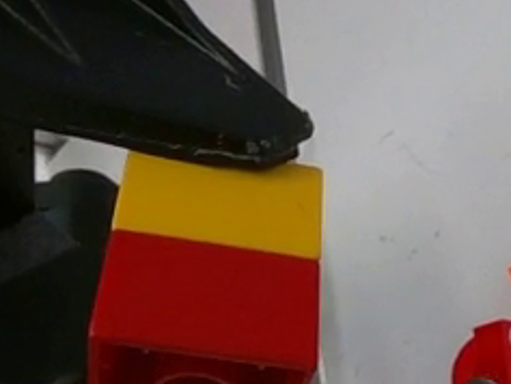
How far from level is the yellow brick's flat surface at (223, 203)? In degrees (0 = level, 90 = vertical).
64°
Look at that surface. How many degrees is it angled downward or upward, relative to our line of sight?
44° upward
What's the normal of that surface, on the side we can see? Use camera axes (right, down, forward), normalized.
[0.11, -0.70, -0.70]
